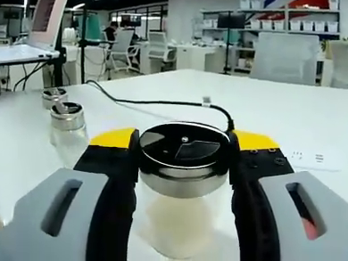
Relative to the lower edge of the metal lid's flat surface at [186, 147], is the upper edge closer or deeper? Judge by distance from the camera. deeper
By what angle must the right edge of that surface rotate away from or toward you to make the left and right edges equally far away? turn it 5° toward me
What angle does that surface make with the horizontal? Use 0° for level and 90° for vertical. 8°
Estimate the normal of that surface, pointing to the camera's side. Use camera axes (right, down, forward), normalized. x=0.04, y=-0.80, z=-0.60
